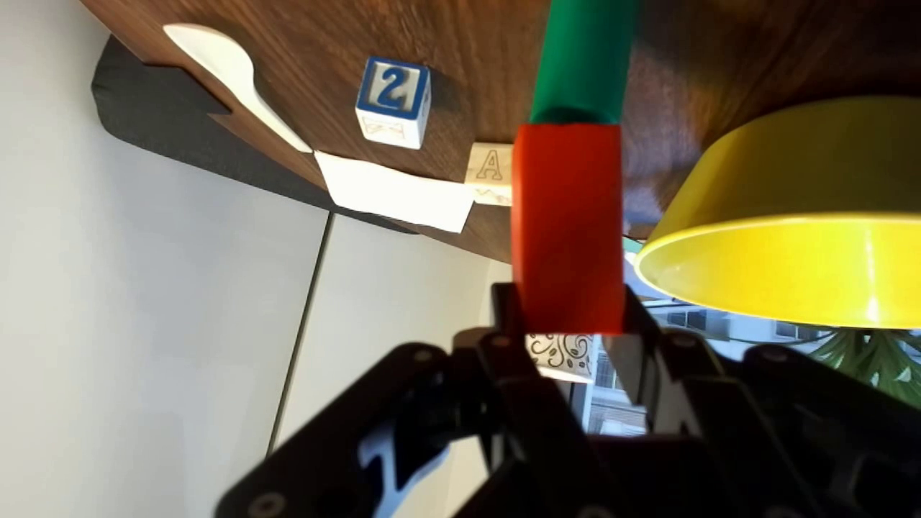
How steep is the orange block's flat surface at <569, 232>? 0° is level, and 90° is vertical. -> 81°
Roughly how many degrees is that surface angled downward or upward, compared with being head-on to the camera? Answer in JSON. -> {"direction": "up", "degrees": 7}
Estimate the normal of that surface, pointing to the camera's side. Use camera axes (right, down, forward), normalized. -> x=-0.04, y=-0.07, z=-1.00
